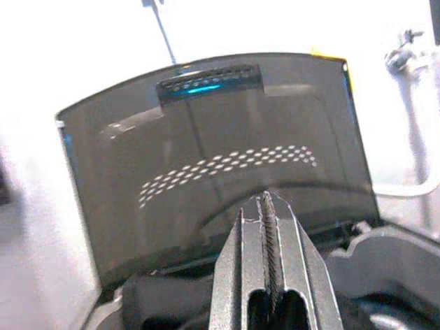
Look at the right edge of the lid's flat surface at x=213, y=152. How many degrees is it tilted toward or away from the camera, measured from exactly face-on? away from the camera by 2 degrees
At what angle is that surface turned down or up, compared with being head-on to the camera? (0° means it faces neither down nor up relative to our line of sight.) up by 2 degrees
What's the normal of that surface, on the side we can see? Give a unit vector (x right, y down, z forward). [0.07, 0.01, -1.00]
